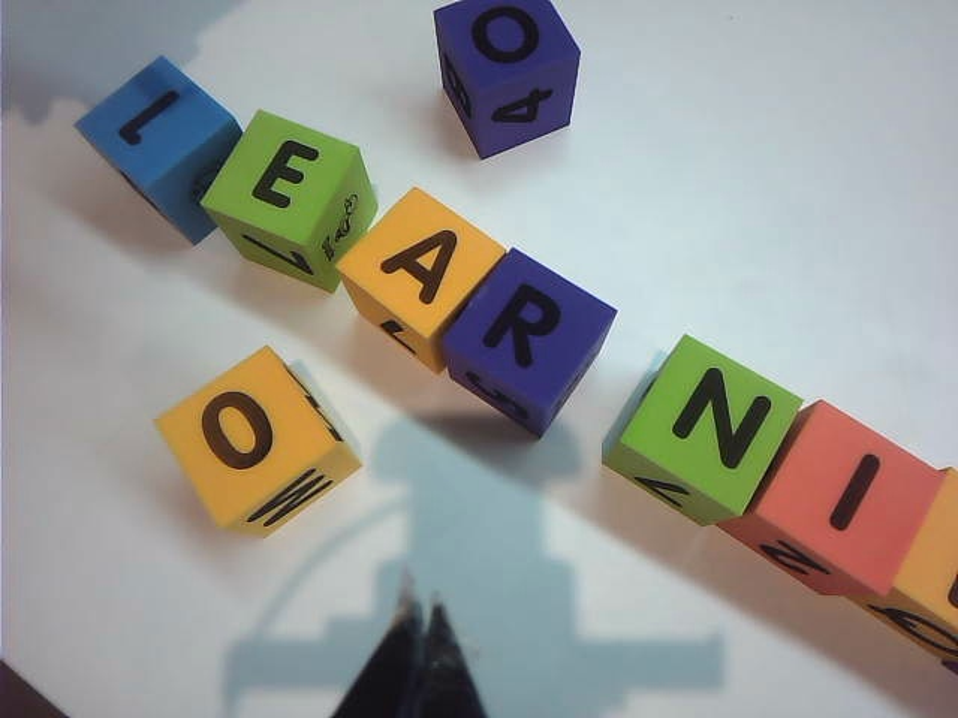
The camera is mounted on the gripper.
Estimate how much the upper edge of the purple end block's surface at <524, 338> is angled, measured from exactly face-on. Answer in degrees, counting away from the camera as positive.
19
